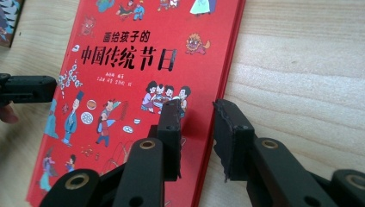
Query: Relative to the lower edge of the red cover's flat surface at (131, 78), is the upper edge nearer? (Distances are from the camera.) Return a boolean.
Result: false
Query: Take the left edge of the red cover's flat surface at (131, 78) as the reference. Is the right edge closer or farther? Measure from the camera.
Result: closer
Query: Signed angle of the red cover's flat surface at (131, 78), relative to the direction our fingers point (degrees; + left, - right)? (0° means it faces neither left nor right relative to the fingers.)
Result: 30
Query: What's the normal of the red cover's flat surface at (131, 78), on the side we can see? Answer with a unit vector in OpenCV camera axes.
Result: x=-0.45, y=-0.15, z=-0.88
